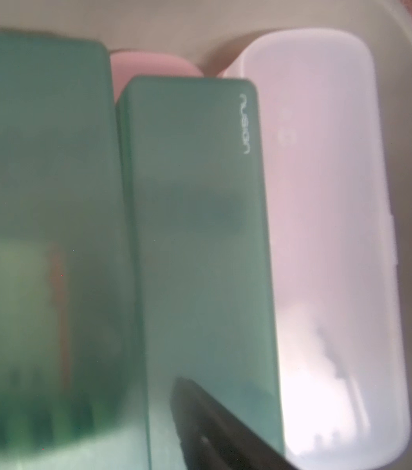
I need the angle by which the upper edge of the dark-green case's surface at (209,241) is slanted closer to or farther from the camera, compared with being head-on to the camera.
4 degrees farther.
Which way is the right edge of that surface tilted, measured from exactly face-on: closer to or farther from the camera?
Farther.
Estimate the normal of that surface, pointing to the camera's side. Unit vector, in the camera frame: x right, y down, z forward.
x=0.66, y=-0.07, z=-0.75
